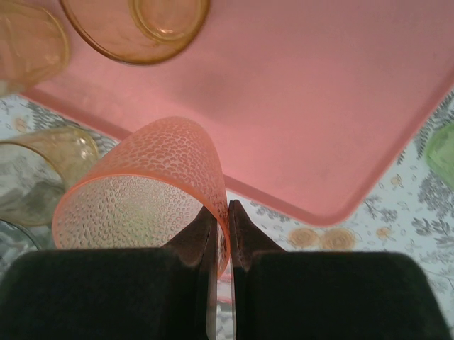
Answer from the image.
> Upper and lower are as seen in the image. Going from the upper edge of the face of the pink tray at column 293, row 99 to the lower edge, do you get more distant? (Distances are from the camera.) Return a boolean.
true
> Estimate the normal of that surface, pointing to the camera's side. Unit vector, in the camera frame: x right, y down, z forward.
x=-0.02, y=0.41, z=-0.91
